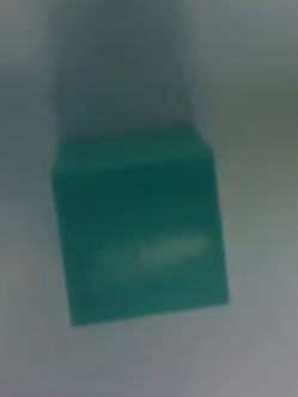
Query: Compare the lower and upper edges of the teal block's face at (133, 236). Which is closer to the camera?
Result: The upper edge
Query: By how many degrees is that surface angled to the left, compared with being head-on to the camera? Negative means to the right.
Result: -3
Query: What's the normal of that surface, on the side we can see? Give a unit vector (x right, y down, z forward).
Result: x=0.07, y=0.23, z=-0.97
